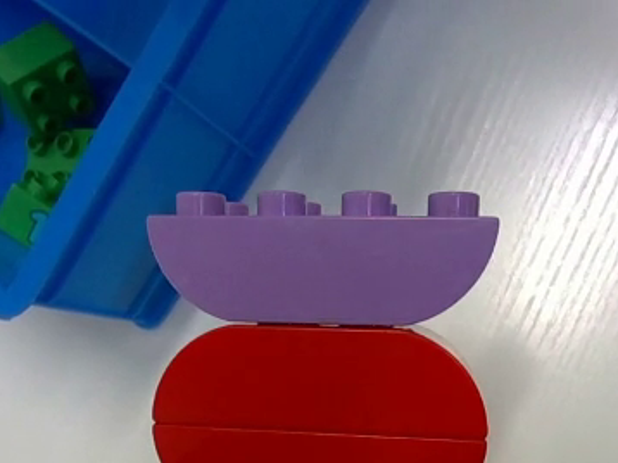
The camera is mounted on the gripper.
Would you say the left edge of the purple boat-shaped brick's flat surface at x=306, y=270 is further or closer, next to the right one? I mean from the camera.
Further.

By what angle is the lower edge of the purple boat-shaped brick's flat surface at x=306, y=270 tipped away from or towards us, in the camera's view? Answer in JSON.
{"direction": "away", "degrees": 3}

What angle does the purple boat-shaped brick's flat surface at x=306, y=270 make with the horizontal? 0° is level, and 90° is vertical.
17°.

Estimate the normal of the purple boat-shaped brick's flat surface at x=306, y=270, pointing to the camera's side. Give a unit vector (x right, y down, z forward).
x=-0.18, y=0.00, z=-0.98

